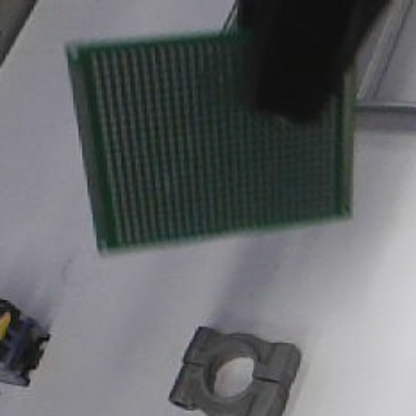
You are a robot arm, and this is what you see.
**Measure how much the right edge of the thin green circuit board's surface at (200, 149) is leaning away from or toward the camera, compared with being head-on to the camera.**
5° away from the camera

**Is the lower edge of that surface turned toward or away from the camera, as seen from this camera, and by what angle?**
20° away from the camera

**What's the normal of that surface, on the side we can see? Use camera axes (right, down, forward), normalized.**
(0.09, 0.40, -0.91)

